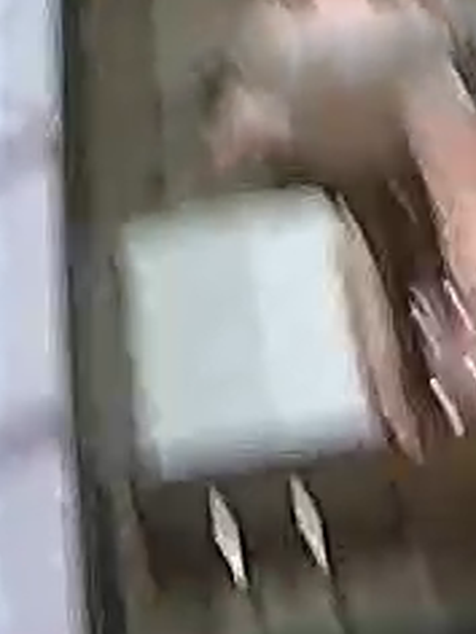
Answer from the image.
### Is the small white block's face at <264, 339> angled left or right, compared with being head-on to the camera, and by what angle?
Left by 13 deg.

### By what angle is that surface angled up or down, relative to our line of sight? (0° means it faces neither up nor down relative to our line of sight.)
Up by 40 deg.

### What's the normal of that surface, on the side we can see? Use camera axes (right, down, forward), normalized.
(-0.19, -0.64, -0.75)

